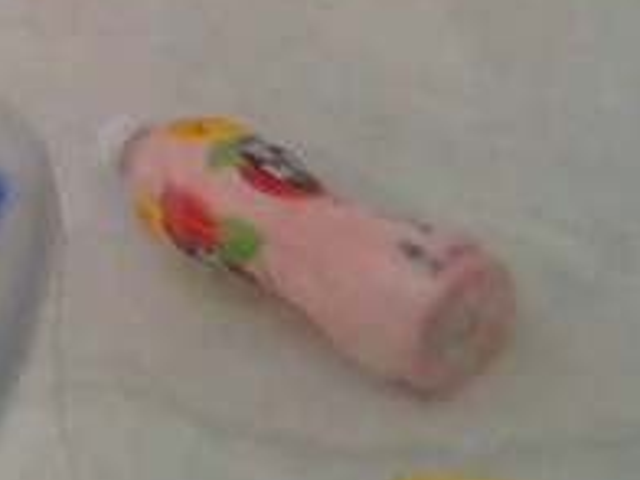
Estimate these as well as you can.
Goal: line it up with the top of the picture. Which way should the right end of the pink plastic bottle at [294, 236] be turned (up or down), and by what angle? turn it 31 deg up
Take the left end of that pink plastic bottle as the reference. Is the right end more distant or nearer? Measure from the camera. nearer
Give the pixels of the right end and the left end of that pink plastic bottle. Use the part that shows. [495, 356] and [117, 129]
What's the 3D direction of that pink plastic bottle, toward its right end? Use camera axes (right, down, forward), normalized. x=0.70, y=0.44, z=-0.56
